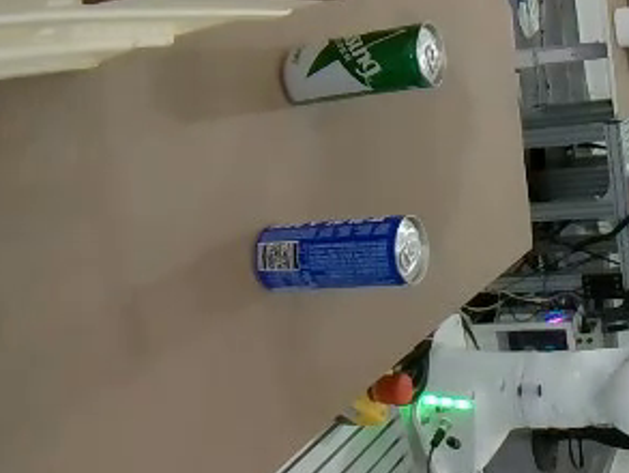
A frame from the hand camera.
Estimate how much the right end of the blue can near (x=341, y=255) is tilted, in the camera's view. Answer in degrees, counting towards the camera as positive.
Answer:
30
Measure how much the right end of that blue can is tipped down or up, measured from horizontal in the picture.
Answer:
2 degrees up
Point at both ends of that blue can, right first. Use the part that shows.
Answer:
(x=428, y=252) and (x=254, y=259)
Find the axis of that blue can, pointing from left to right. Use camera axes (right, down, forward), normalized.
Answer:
(0.85, -0.04, -0.52)
